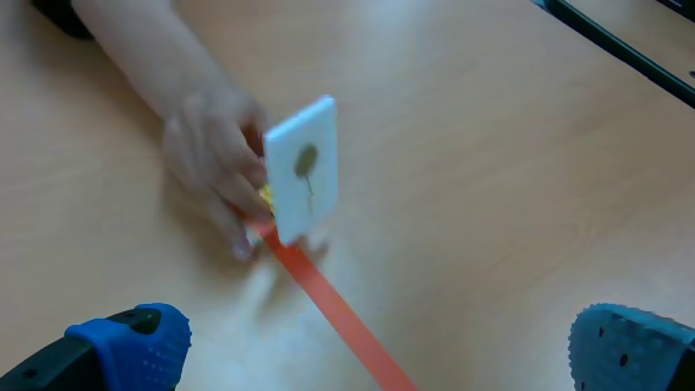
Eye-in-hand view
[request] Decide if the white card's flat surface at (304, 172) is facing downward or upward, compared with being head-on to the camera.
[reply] Down
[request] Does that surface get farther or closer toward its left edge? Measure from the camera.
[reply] Closer
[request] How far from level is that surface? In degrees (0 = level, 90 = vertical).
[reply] 78 degrees
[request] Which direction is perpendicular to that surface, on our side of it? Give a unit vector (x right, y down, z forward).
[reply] [0.76, 0.42, -0.50]
